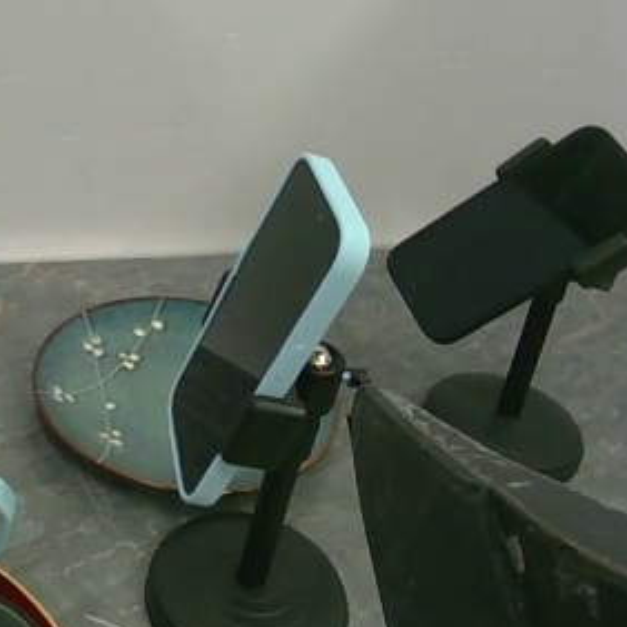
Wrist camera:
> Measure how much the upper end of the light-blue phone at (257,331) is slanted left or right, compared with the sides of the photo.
right by 30 degrees
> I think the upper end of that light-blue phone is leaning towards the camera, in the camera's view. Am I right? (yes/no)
yes
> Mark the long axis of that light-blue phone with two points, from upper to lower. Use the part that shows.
(350,170) and (165,489)
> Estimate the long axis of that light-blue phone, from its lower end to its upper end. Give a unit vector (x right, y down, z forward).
[0.47, -0.77, -0.43]
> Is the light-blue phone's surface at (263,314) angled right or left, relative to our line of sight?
left
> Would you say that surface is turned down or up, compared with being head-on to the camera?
up
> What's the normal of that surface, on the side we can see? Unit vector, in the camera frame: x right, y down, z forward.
[-0.87, -0.30, -0.39]
